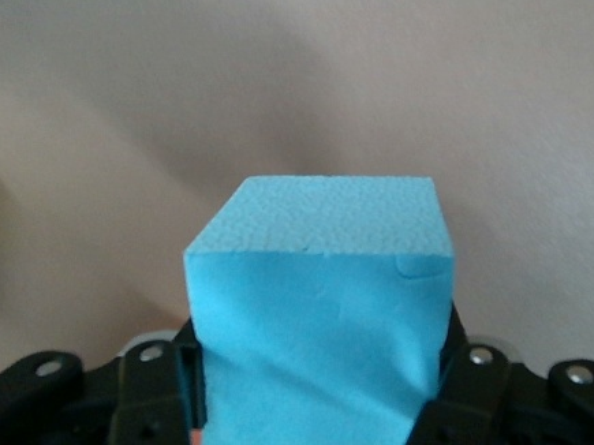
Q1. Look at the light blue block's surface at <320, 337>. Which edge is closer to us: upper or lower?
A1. The upper edge

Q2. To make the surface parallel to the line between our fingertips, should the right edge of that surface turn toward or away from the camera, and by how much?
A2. Turn it 2° away from the camera

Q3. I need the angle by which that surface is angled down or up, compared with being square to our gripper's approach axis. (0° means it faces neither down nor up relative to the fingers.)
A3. 8° down

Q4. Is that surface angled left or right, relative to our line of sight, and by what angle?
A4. 7° left

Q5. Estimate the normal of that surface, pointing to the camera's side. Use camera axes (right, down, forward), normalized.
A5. (-0.15, 0.40, -0.91)

